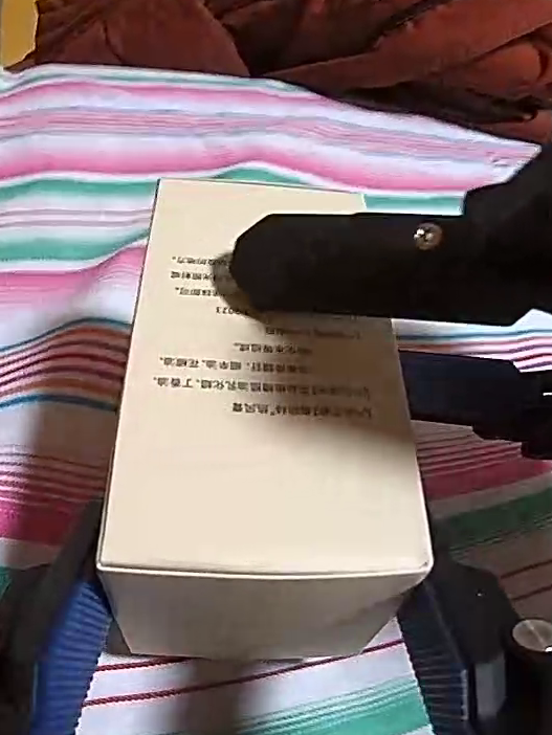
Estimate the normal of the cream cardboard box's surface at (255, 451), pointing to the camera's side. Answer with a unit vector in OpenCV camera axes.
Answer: [0.11, -0.64, -0.76]
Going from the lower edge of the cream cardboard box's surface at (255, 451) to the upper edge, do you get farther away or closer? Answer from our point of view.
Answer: farther away
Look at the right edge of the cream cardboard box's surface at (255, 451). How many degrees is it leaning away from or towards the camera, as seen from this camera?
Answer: 6 deg away
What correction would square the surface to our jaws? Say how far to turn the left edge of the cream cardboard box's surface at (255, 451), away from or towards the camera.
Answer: turn it 4 deg away from the camera
